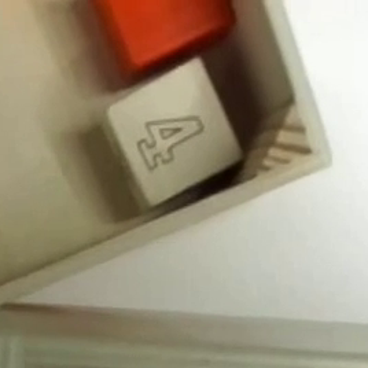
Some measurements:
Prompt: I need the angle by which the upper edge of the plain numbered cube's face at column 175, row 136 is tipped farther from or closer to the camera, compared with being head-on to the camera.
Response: farther from the camera by 5°

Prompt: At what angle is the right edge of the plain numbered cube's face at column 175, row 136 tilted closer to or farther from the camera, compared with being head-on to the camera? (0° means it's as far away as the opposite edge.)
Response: farther from the camera by 7°

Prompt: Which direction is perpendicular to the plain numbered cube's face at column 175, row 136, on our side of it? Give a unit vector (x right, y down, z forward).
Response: (0.13, -0.04, -0.99)

